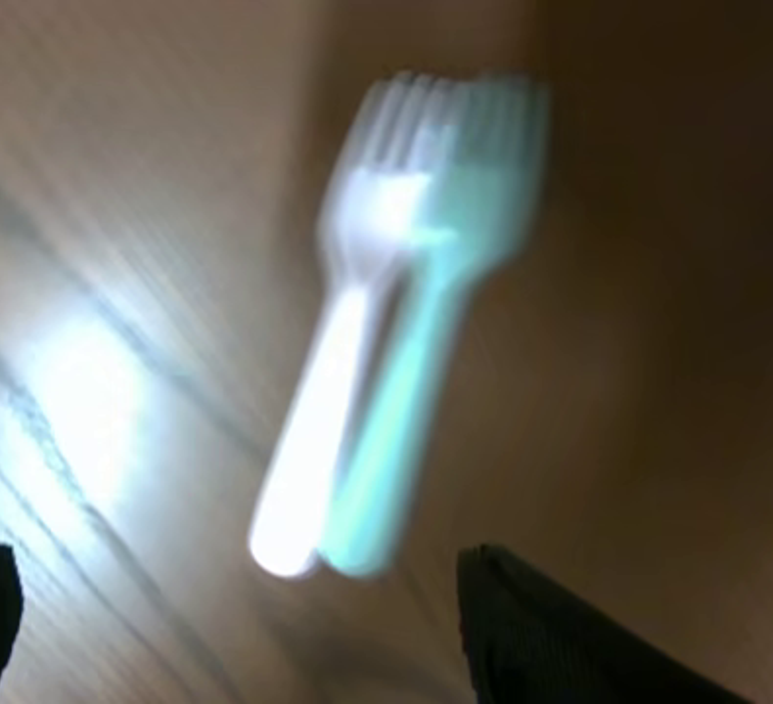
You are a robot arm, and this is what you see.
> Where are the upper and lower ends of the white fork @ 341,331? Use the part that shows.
415,74 and 271,573
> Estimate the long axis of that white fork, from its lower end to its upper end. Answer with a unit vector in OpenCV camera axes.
(0.28, -0.93, -0.24)
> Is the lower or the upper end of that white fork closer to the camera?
upper
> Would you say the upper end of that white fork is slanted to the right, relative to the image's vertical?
yes
